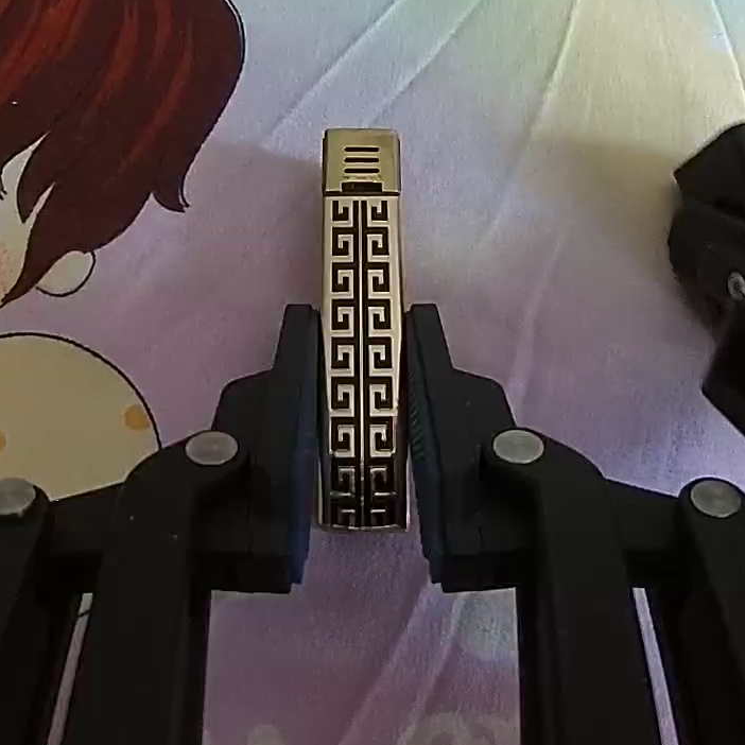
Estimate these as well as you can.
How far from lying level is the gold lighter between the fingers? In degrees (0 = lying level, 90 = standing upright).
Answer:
0 degrees
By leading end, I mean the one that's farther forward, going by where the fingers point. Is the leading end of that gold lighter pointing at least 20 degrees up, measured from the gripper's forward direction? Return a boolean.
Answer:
true
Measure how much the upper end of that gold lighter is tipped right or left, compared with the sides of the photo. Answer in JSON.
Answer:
{"direction": "none", "degrees": 0}
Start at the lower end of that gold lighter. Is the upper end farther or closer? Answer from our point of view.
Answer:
farther
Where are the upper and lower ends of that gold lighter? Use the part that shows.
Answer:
(361,128) and (358,530)
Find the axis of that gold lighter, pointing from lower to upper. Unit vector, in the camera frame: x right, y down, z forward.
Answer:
(0.00, -0.97, 0.22)
